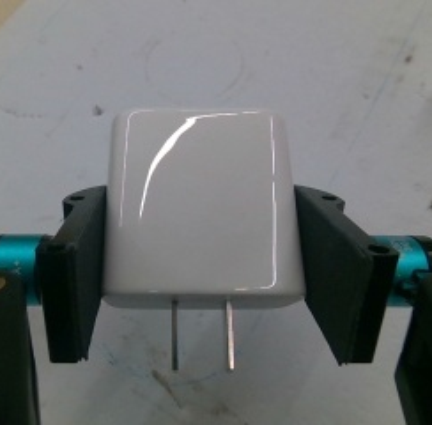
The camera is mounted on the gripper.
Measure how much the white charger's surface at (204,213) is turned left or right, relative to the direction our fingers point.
left by 5°
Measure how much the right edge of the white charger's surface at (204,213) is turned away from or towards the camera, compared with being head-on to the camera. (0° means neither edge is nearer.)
away from the camera by 2°
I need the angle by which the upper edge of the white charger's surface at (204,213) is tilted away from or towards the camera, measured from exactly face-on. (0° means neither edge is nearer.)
away from the camera by 19°
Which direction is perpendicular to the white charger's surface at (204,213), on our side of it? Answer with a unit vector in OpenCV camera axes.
x=0.05, y=-0.33, z=-0.94
